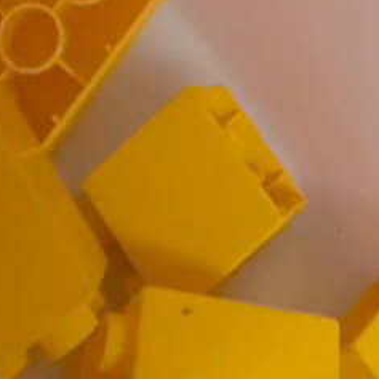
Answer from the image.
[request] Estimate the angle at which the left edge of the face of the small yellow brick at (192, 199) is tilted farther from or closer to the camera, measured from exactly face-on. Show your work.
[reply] Normal (right, down, forward): (0.08, -0.08, -0.99)
Result: 5° closer.
